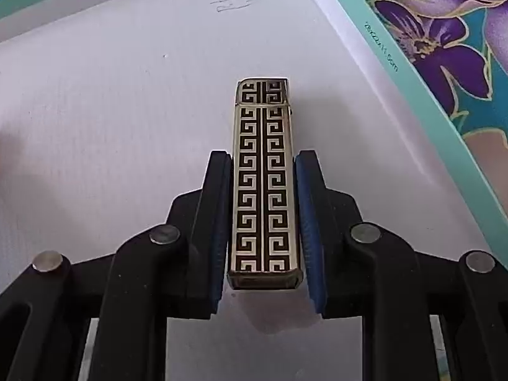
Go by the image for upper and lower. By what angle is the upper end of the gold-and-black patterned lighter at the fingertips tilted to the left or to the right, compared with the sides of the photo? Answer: 2° left
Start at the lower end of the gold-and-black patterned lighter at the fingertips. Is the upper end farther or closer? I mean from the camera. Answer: Farther
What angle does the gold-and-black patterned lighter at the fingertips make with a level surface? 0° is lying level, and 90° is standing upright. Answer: 15°
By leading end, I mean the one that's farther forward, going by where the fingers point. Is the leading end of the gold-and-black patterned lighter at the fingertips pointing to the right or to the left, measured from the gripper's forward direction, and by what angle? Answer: 1° left
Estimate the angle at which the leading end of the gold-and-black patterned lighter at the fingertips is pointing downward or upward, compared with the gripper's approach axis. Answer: 23° up
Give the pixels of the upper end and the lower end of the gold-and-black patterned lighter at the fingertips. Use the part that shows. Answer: 259,78 and 265,289
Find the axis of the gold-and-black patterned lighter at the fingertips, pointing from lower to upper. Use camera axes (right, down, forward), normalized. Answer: [-0.01, -0.84, 0.54]
